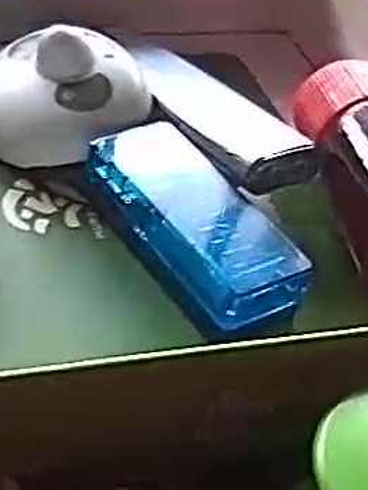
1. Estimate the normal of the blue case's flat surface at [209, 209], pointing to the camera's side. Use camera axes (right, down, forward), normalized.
x=0.17, y=-0.70, z=-0.70
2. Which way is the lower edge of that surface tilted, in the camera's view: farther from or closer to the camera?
closer to the camera
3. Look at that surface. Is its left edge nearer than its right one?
yep
